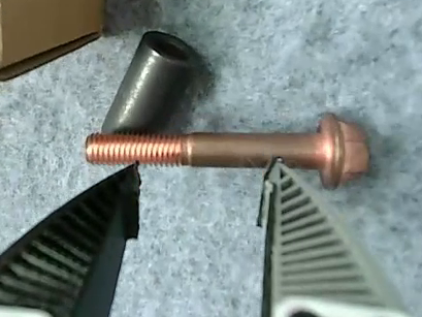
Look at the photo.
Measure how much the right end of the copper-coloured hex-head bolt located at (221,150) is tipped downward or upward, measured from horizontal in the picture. 0 degrees
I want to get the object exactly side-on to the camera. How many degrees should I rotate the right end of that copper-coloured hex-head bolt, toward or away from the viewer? turn it away from the viewer by 4 degrees
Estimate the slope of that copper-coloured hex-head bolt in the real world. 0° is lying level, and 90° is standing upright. 11 degrees
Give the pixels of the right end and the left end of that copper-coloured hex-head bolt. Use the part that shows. (368,150) and (85,150)
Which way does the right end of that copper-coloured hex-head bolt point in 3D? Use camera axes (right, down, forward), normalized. [1.00, 0.00, -0.09]
